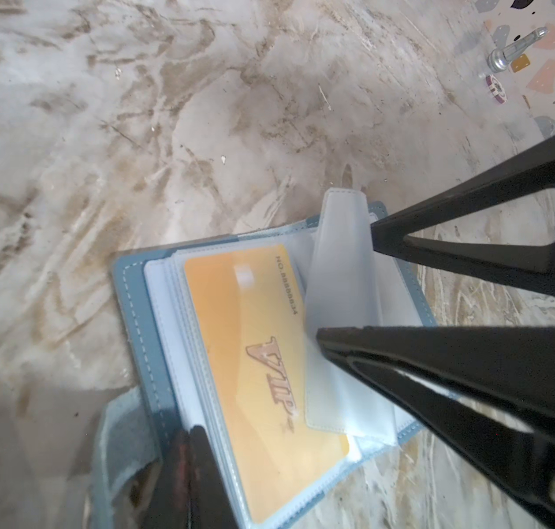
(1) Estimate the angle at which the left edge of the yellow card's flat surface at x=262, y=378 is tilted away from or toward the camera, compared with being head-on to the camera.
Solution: 36 deg toward the camera
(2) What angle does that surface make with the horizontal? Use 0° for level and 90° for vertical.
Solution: 2 deg
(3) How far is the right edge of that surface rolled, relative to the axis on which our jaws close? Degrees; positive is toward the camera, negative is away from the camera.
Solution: -23
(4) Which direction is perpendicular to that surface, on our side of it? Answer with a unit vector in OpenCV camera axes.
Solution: [0.63, -0.29, -0.72]
